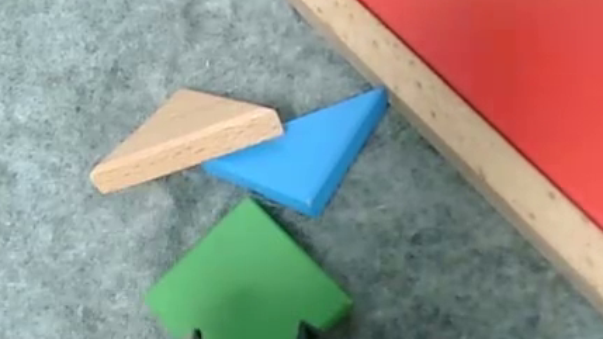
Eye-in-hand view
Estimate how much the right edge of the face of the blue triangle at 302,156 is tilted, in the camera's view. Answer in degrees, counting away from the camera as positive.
-13
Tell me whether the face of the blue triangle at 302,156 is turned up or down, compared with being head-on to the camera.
up
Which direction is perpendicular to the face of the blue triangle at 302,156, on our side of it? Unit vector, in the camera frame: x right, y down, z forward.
x=-0.21, y=-0.34, z=-0.92
